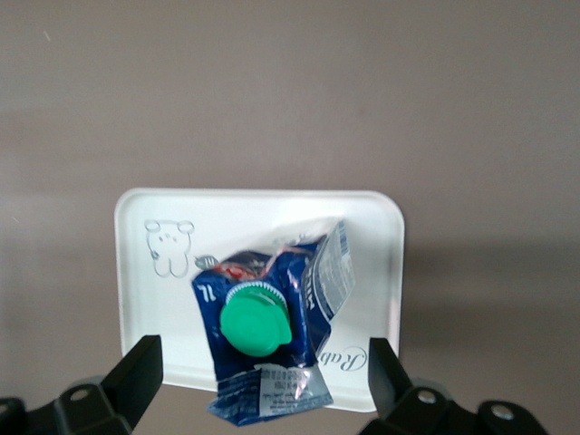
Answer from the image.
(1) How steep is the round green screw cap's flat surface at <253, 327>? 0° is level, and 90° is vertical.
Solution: 7 degrees
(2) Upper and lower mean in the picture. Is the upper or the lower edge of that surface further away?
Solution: lower
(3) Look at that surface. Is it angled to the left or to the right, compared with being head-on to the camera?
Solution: left
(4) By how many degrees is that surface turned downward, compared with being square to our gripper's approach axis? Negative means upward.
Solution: 6
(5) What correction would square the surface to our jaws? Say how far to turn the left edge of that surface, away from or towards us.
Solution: turn it towards us by 13 degrees
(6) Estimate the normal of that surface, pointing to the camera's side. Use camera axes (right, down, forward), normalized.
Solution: (-0.23, 0.22, -0.95)
